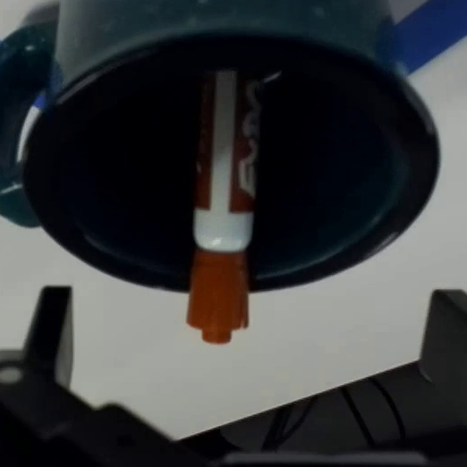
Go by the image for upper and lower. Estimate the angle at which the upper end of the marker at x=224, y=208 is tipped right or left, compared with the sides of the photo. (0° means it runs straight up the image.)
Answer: 4° right
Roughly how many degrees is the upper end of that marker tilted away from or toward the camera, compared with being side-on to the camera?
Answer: 10° toward
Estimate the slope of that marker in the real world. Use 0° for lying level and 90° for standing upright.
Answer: 45°
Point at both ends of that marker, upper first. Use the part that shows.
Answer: x=234, y=71 and x=215, y=343
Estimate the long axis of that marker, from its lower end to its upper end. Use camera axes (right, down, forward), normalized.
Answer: x=0.07, y=-0.98, z=-0.20
